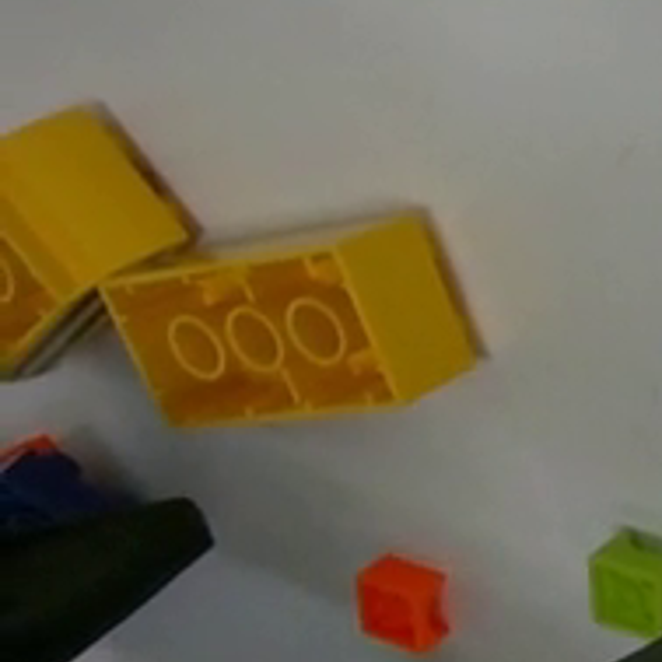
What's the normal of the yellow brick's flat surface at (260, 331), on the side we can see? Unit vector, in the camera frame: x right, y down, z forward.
(-0.68, 0.42, -0.60)

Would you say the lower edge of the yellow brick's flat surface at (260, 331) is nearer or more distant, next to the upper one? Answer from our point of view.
More distant.

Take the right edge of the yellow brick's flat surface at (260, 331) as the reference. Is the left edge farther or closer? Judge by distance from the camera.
Farther.

